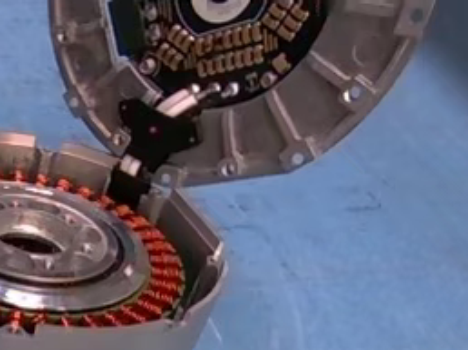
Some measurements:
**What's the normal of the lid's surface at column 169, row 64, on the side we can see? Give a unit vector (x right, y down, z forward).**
(-0.14, 0.42, -0.90)

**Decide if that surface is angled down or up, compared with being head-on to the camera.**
down

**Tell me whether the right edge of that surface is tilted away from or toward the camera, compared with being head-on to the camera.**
toward

